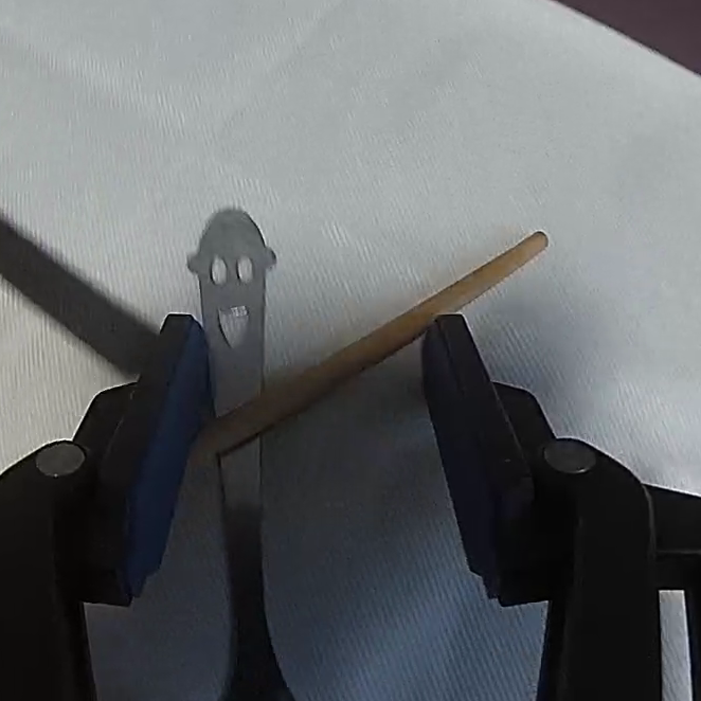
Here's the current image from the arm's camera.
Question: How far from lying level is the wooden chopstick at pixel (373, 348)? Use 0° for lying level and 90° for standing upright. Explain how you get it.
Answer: Ends: right (546, 235); left (194, 449)
Axis, left to right (right, down, forward): x=0.84, y=-0.51, z=0.19
Up: x=0.04, y=-0.32, z=-0.95
Result: 1°

